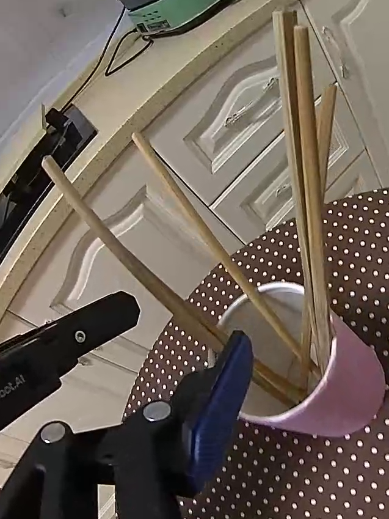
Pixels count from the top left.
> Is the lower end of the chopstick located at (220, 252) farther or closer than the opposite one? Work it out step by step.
Ends: lower (313, 367); upper (136, 131)
Axis, upper to lower (right, down, forward): [0.61, 0.78, 0.10]
Result: Farther
